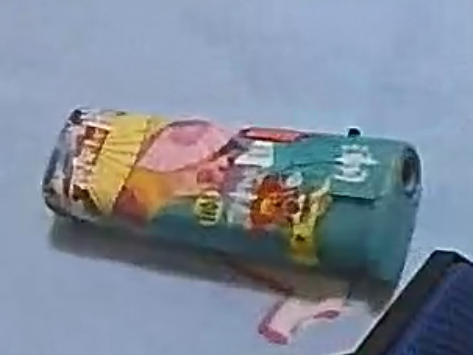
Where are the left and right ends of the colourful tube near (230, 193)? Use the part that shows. (46, 154) and (419, 224)
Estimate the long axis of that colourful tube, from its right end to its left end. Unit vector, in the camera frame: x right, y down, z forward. [-0.81, -0.11, 0.58]
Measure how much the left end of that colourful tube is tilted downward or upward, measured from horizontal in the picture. 11 degrees up
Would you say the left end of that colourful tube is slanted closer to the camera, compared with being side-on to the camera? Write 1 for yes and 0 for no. 0
